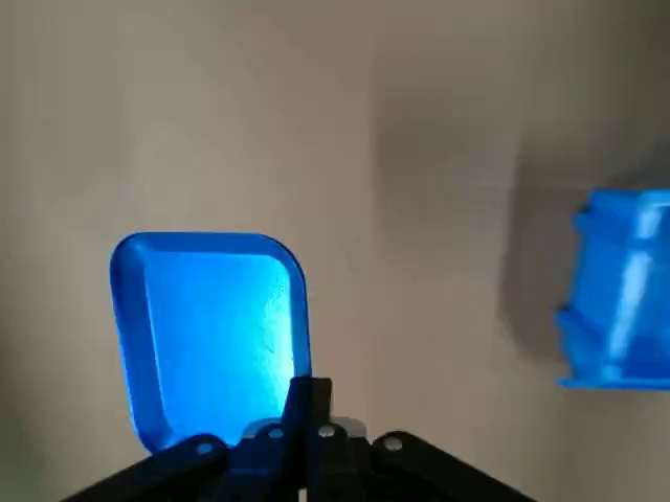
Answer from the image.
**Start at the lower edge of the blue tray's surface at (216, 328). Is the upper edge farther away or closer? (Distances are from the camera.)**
Closer.

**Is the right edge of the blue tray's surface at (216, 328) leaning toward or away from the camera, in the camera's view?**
Toward the camera.

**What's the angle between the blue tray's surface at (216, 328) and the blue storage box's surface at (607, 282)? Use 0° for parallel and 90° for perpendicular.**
89 degrees.

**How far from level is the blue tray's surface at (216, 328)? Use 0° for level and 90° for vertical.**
8 degrees.

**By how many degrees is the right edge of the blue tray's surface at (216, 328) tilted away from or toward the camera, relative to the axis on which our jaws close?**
Toward the camera by 10 degrees.

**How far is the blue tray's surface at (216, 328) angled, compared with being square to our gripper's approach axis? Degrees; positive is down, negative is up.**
6

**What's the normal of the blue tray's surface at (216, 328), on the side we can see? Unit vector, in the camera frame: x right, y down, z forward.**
x=-0.18, y=0.22, z=-0.96

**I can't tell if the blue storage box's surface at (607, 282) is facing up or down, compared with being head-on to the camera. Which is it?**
Up.

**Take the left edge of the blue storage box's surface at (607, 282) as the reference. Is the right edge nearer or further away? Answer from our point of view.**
Nearer.

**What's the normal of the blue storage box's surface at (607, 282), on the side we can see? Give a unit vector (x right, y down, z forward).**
x=-0.98, y=-0.08, z=0.19

